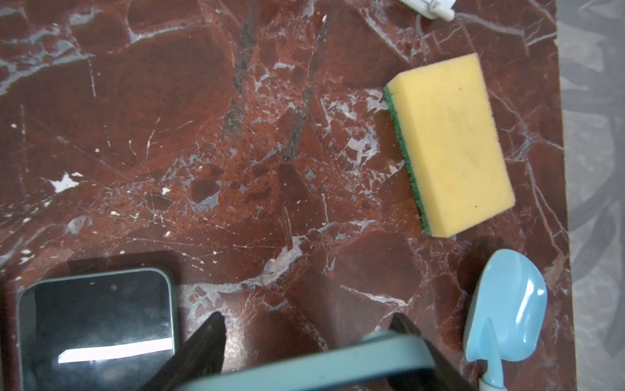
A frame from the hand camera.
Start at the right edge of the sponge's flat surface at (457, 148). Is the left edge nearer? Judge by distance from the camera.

Yes

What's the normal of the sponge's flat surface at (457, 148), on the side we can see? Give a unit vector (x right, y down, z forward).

x=0.22, y=-0.04, z=-0.98

